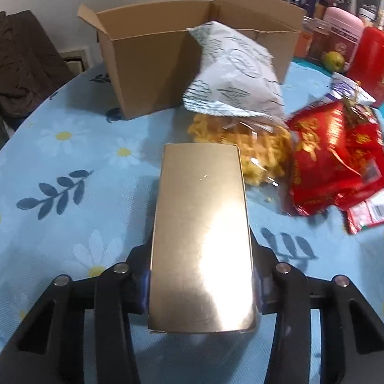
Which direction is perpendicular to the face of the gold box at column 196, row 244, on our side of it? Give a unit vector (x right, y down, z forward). x=0.03, y=-0.45, z=-0.89
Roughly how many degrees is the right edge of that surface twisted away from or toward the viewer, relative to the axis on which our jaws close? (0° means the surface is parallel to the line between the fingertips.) 3° away from the viewer
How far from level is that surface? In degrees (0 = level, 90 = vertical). 6°
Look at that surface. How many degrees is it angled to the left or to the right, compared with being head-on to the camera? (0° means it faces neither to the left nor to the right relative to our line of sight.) 3° to the right
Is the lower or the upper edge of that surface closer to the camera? The lower edge
